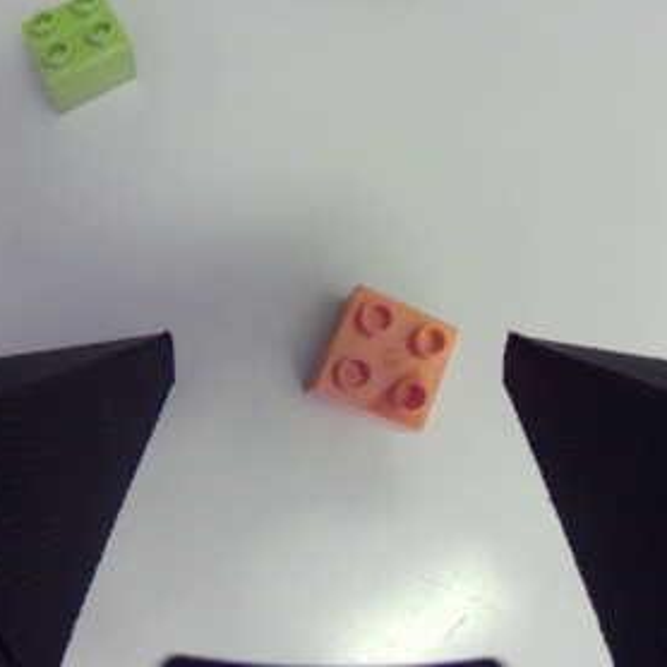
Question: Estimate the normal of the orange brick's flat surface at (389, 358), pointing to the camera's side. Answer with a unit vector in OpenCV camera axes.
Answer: x=0.17, y=-0.22, z=-0.96

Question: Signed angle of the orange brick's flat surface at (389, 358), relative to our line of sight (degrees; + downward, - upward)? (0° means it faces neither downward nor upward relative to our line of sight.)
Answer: -11

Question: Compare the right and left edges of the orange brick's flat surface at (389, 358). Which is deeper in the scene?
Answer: Right.

